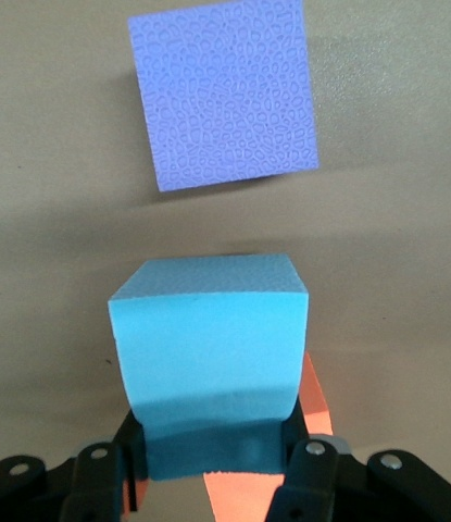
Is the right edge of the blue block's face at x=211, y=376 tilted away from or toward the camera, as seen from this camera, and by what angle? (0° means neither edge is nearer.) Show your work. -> Normal (right, down, forward): x=-0.03, y=0.27, z=-0.96
Result: 4° toward
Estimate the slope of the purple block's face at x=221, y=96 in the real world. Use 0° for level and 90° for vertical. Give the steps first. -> Normal (right, down, forward): x=-0.05, y=0.26, z=-0.96
Up: x=-0.01, y=0.26, z=-0.97
Result: 2°
